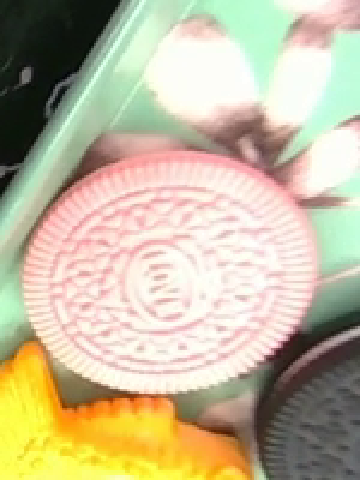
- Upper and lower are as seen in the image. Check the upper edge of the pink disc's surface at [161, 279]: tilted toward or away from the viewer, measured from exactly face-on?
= Toward the viewer.
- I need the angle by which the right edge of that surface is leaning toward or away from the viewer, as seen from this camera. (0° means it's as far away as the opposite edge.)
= Away from the viewer by 7 degrees.
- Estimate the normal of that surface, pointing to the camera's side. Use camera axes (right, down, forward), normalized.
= [0.13, 0.46, -0.88]
